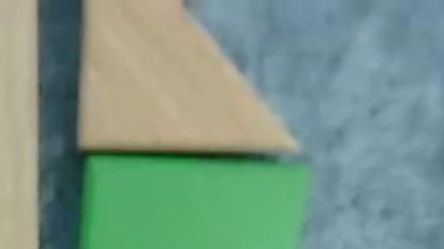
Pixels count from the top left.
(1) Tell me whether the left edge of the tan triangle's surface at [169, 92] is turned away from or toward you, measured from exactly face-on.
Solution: toward
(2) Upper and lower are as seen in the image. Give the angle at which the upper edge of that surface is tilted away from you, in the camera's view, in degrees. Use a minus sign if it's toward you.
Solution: 4
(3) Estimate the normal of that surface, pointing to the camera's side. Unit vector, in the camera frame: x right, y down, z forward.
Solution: [0.22, -0.02, -0.98]
